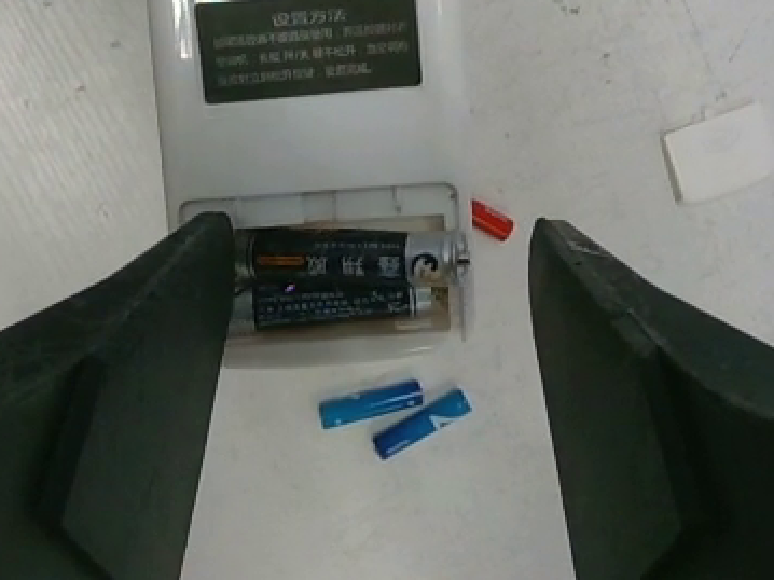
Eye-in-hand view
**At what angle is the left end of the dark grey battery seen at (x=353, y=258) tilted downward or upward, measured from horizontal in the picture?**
3° up.

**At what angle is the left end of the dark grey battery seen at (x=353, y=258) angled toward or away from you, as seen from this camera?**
5° toward.

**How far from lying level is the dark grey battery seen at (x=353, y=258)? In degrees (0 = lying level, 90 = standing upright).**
3°.

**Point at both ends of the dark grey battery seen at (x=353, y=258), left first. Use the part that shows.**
(x=237, y=251) and (x=468, y=264)

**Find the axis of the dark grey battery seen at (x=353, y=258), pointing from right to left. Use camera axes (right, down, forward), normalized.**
x=-0.99, y=-0.05, z=-0.12

